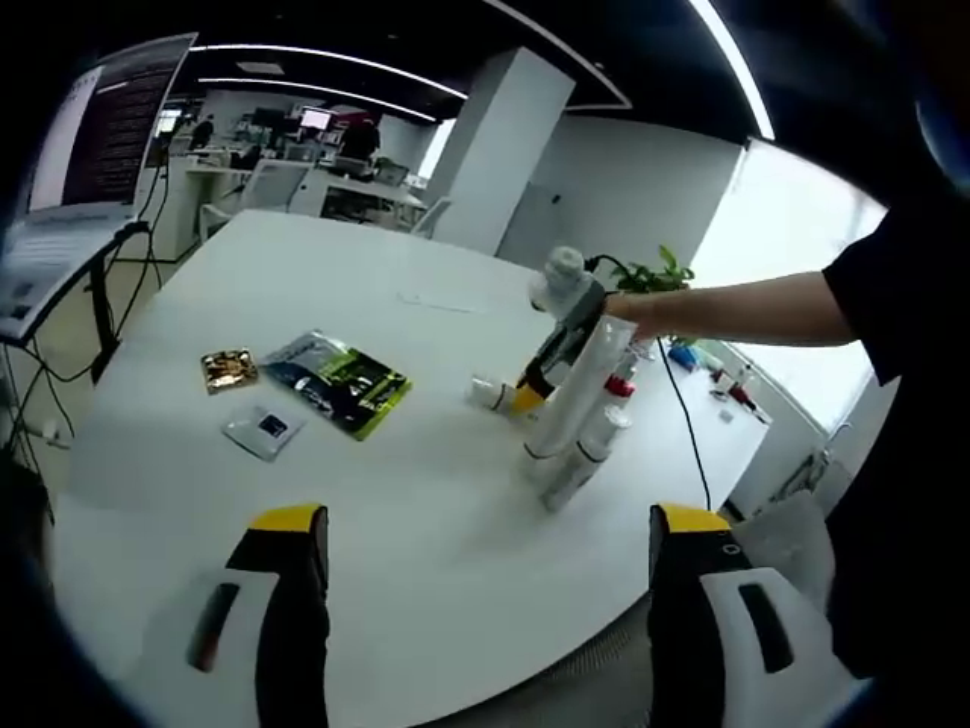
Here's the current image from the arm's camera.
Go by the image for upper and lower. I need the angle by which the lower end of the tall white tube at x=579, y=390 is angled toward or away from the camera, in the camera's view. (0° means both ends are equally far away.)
Away by 25°
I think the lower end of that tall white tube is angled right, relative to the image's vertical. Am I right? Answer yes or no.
No
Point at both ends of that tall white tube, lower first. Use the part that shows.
x=532, y=461 and x=623, y=317
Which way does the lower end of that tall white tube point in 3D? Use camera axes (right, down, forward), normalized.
[-0.37, 0.81, 0.45]
